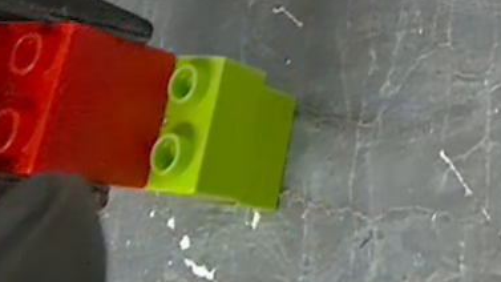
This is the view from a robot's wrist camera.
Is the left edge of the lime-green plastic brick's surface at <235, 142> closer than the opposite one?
yes

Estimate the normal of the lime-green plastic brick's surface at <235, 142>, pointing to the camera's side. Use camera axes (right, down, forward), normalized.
[0.88, 0.17, -0.43]

